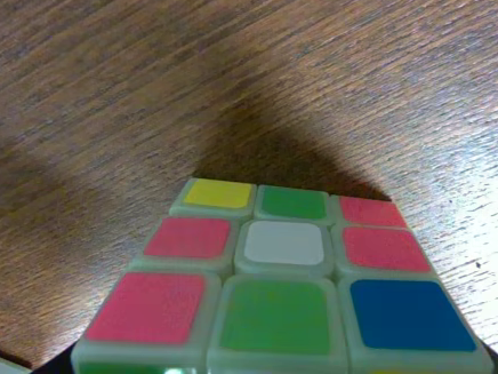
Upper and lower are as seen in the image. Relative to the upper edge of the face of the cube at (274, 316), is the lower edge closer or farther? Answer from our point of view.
closer

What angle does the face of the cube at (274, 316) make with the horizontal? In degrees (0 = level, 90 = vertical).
86°

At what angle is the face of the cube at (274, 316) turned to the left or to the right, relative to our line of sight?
to the right by 5°

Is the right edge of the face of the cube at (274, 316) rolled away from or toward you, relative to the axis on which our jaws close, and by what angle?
away from me by 3°

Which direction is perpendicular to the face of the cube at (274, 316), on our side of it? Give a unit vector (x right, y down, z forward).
(0.03, -0.89, -0.46)

